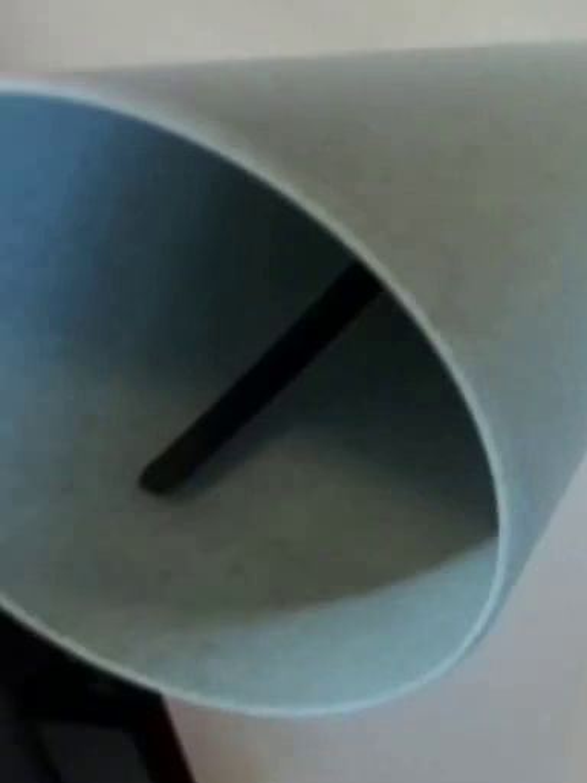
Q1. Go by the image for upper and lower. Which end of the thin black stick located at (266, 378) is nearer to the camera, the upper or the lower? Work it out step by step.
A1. Ends: upper (371, 272); lower (150, 494)
Axis, lower to upper (right, down, forward): [0.59, -0.72, 0.36]
Result: The lower end

